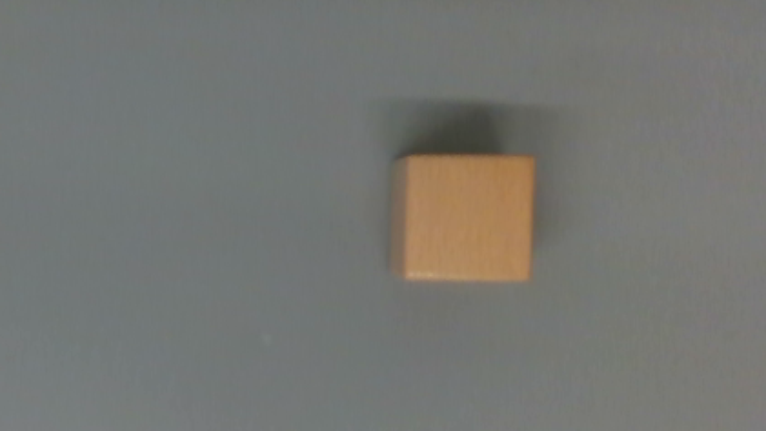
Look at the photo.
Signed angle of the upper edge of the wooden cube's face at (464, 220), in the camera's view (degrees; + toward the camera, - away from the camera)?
2

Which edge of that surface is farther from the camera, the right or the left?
the right edge

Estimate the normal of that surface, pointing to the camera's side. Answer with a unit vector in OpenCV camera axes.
(0.13, 0.03, -0.99)

